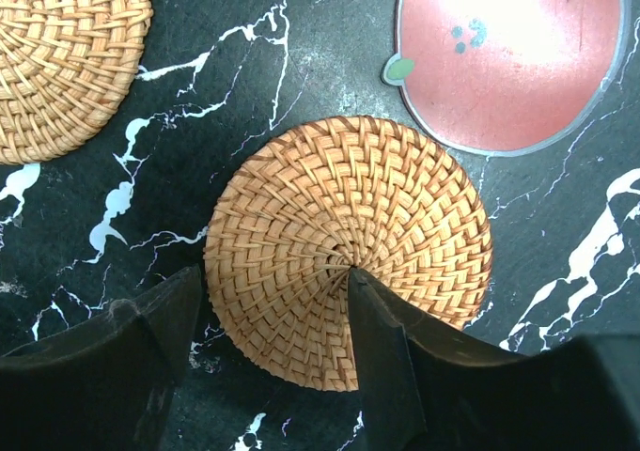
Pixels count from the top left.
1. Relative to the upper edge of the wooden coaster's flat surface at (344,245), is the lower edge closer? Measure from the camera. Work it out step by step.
Normal (right, down, forward): x=0.12, y=0.25, z=-0.96
Result: No
